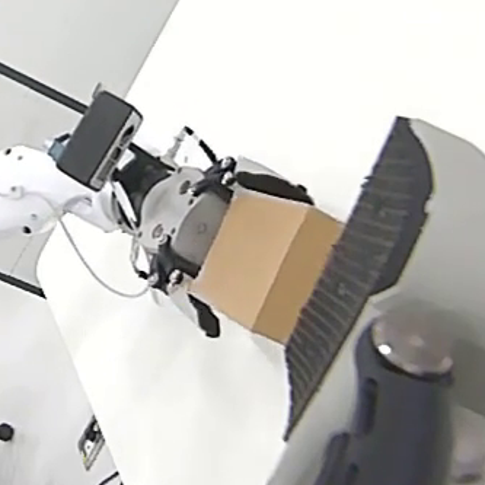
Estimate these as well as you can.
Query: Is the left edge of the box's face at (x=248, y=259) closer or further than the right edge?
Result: Further.
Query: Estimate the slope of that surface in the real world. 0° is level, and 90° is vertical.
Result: 2 degrees.
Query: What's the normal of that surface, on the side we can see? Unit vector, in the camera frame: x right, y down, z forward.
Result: (-0.76, -0.39, -0.52)
